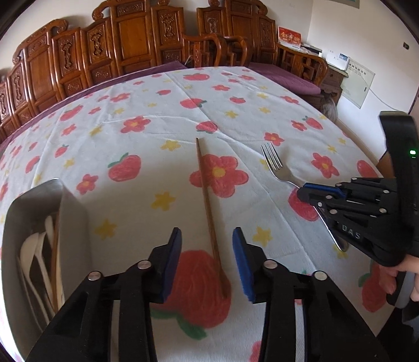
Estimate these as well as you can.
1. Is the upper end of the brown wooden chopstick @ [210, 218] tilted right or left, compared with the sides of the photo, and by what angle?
10° left
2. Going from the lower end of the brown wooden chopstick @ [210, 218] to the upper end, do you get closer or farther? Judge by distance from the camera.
farther
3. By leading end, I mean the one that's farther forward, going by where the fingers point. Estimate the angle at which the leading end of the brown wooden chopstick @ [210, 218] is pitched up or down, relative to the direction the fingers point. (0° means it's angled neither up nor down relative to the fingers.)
41° up
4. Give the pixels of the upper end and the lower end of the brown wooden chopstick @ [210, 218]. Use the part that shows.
[195, 138] and [224, 298]
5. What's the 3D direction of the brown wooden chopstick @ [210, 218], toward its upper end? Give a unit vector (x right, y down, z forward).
x=-0.16, y=-0.79, z=0.59
